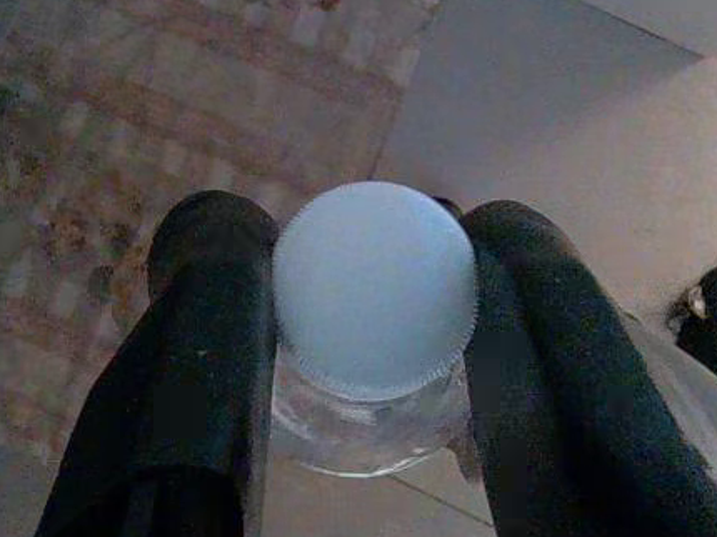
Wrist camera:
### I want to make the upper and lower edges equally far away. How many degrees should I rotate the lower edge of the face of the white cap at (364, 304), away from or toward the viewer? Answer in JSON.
{"turn": "toward", "degrees": 4}

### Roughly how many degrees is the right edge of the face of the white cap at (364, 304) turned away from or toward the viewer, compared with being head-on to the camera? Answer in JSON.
{"direction": "away", "degrees": 1}

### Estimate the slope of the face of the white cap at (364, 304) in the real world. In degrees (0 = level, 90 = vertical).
9°

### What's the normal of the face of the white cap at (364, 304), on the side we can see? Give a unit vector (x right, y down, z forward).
x=0.01, y=0.02, z=-1.00

